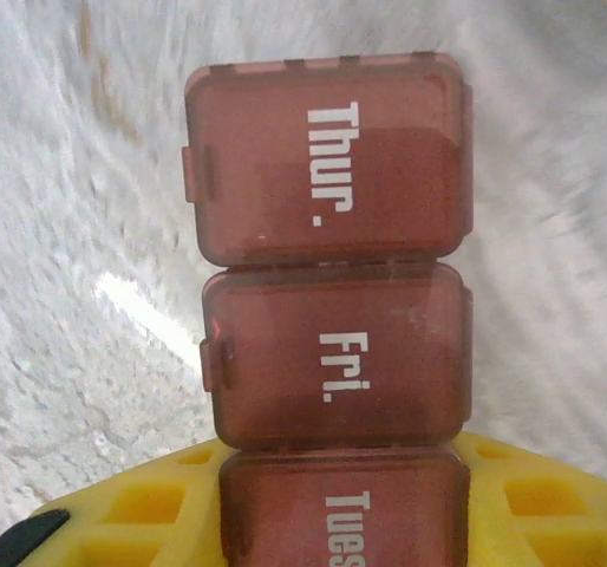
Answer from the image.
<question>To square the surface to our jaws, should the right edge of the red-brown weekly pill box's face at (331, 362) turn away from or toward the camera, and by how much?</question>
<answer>Turn it 2 degrees away from the camera</answer>
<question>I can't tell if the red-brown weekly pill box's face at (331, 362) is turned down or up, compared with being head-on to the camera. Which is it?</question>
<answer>Down</answer>
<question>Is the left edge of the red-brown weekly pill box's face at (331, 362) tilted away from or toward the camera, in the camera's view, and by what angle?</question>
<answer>3 degrees away</answer>
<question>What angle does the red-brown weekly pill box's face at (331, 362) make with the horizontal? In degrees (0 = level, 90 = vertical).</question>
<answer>3 degrees</answer>
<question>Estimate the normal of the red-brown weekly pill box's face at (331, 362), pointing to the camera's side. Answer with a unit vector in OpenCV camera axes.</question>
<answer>[-0.11, 0.17, -0.98]</answer>
